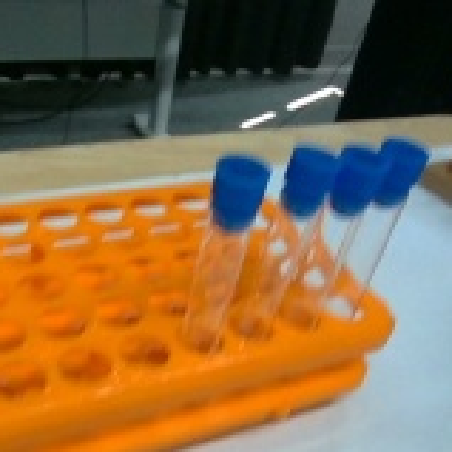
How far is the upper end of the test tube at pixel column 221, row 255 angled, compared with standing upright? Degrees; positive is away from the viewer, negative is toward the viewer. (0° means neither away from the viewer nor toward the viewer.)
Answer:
-3
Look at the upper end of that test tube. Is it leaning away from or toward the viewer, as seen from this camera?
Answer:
Toward.
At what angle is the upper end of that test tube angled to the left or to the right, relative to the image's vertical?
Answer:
Right by 14°.
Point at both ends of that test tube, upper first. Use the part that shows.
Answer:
column 246, row 156 and column 197, row 350
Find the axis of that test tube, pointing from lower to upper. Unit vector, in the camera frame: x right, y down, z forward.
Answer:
(0.19, -0.81, -0.55)
